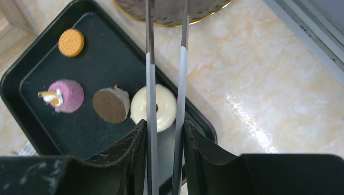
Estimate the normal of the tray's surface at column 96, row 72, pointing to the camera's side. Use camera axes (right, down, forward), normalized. x=-0.18, y=-0.08, z=-0.98
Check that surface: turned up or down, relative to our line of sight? Up.
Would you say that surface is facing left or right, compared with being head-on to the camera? Left.
